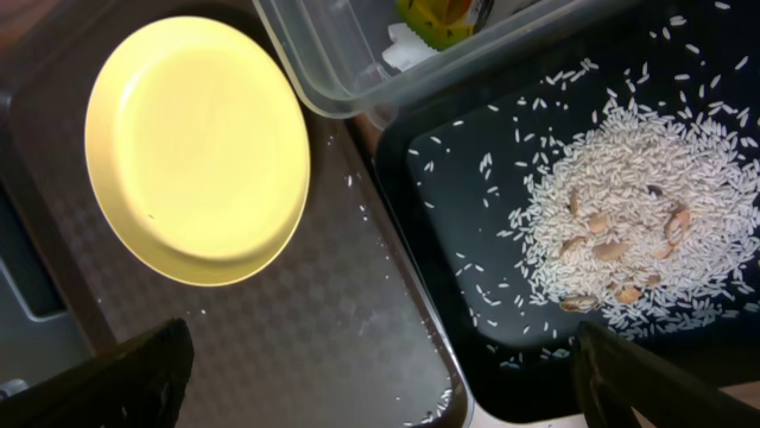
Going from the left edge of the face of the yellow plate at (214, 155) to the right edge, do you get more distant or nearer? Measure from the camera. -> Nearer.
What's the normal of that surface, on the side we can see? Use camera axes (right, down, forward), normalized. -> (-0.24, 0.18, -0.95)
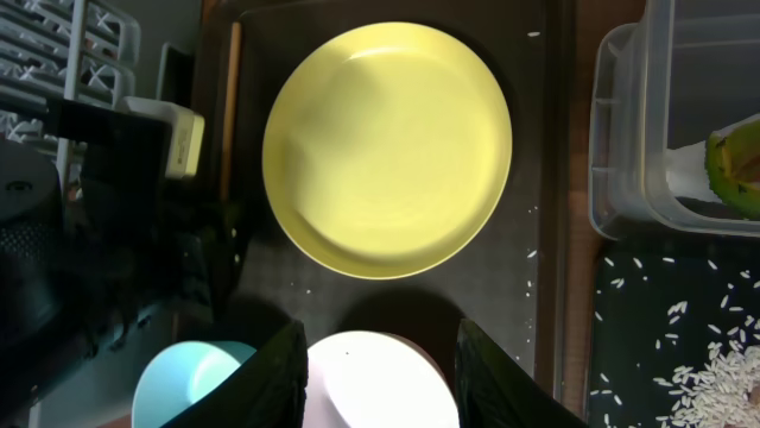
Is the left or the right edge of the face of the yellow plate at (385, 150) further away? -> The left edge.
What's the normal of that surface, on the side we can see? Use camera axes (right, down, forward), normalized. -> (-0.27, -0.05, -0.96)
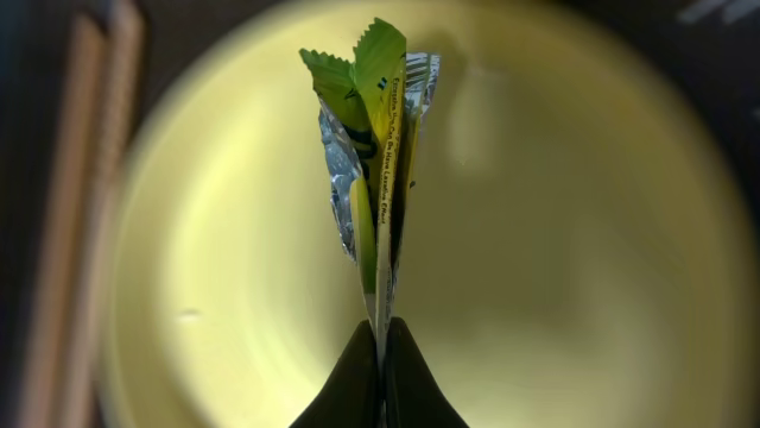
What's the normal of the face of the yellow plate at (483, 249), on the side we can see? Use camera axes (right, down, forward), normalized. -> (-0.08, -0.14, -0.99)
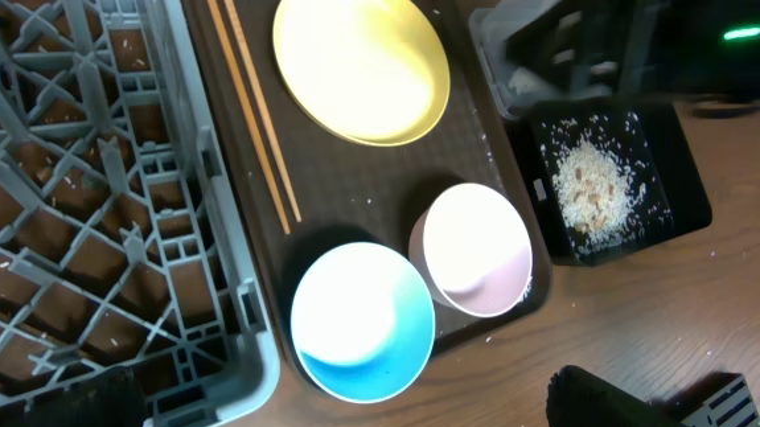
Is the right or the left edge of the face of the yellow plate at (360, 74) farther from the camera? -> The right edge.
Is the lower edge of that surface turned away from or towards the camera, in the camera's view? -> Towards the camera.
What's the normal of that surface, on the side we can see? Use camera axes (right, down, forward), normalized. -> (0.47, -0.24, -0.85)
